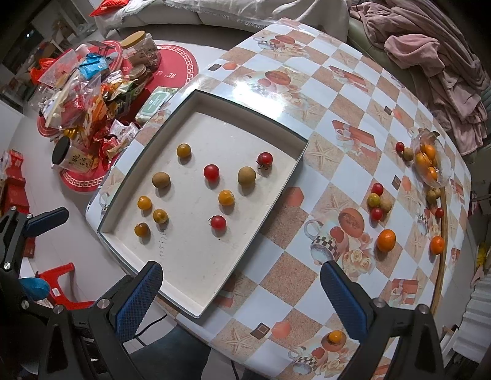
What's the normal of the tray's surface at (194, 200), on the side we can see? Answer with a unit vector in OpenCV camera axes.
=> [-0.01, -0.25, -0.97]
